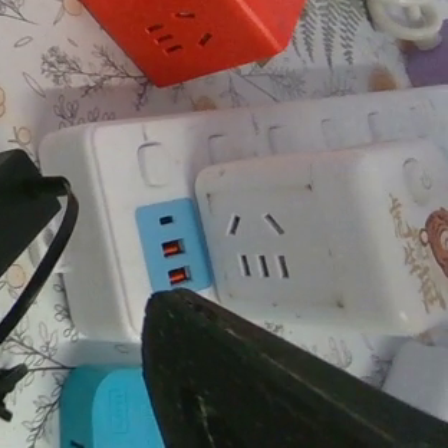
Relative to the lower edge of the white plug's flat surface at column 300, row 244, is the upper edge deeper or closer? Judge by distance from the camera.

Closer.

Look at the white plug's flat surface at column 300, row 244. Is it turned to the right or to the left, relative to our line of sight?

To the left.

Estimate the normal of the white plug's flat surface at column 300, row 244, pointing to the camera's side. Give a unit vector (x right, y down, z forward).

[-0.53, 0.18, -0.83]

